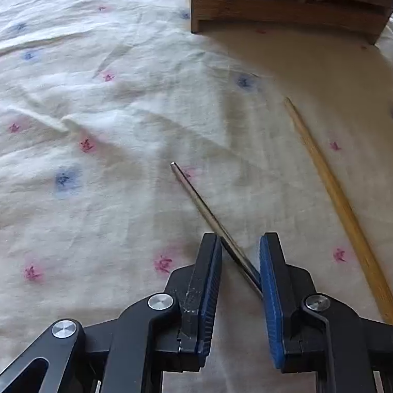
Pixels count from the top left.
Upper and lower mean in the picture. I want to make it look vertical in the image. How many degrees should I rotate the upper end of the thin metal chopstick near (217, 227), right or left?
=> turn it right by 36°
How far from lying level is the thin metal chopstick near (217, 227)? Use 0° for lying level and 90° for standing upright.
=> 0°
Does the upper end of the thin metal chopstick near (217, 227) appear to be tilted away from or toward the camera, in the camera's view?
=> away
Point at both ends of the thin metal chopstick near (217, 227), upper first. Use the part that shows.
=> (171, 162) and (264, 290)
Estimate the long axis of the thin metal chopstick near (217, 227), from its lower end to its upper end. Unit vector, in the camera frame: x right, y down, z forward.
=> [-0.55, -0.78, 0.31]
